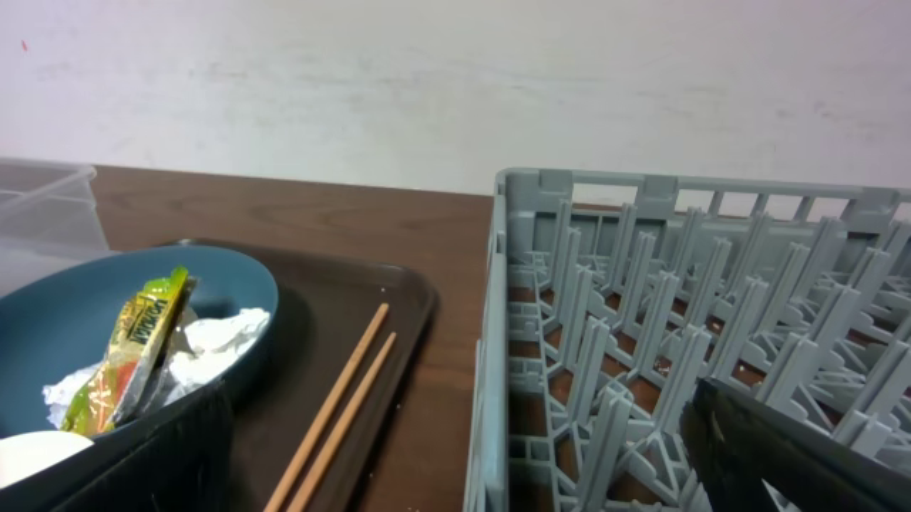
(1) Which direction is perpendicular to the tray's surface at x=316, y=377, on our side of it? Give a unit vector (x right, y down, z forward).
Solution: (0.01, -0.86, -0.51)
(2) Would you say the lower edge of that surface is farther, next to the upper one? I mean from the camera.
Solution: no
